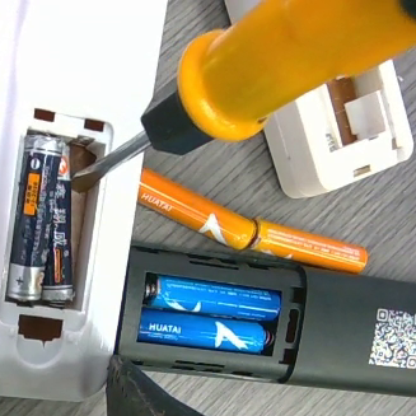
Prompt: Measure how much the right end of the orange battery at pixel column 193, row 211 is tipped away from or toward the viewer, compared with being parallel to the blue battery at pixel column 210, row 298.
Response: toward the viewer by 4 degrees

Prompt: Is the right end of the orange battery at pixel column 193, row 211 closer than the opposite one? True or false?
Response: false

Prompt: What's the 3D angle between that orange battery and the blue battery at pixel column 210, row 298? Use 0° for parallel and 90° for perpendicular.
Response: 16 degrees

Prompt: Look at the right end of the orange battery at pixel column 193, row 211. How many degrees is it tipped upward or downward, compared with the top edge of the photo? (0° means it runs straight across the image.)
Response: downward by 27 degrees

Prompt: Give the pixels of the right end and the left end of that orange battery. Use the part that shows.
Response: column 252, row 241 and column 136, row 183

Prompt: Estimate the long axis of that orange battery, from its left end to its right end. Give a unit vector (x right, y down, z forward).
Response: [0.82, 0.44, 0.38]

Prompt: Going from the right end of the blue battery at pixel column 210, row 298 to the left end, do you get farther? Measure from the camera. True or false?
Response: false

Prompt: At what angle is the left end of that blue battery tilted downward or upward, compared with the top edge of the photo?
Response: upward by 7 degrees

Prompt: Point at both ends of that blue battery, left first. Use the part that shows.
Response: column 144, row 290 and column 280, row 307

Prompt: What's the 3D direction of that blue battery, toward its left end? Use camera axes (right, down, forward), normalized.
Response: [-0.88, -0.17, -0.44]

